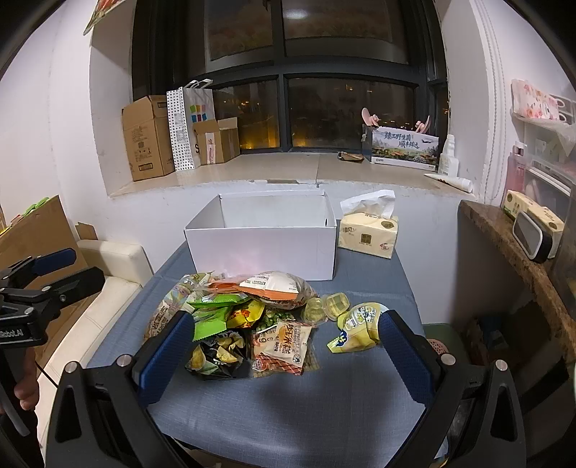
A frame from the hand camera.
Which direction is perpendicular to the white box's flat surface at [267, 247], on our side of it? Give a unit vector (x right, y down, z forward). x=-0.07, y=0.50, z=-0.87
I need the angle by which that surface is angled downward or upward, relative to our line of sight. 34° down.
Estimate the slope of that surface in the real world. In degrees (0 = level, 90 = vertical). 90°.
